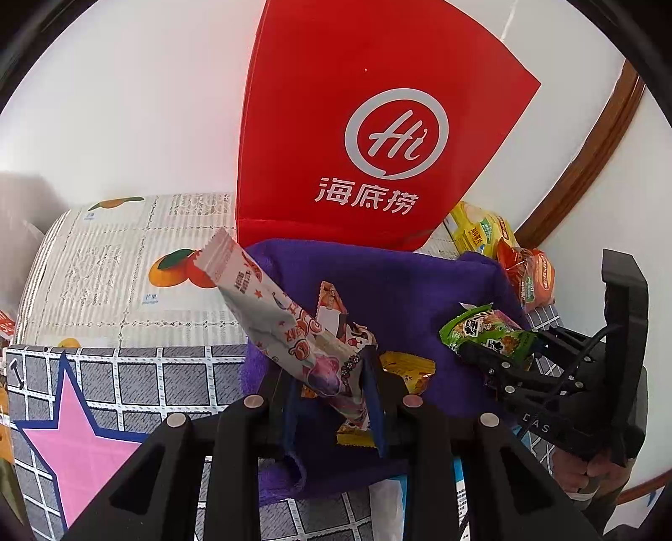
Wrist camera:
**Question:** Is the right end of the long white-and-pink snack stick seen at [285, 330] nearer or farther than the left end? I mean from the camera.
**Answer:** farther

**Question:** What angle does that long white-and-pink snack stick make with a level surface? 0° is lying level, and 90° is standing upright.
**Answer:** 33 degrees

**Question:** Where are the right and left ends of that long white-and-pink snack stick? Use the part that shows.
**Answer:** [374, 410] and [203, 244]

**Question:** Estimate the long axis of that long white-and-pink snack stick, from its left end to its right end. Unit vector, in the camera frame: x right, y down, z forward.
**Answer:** [0.58, 0.73, 0.37]

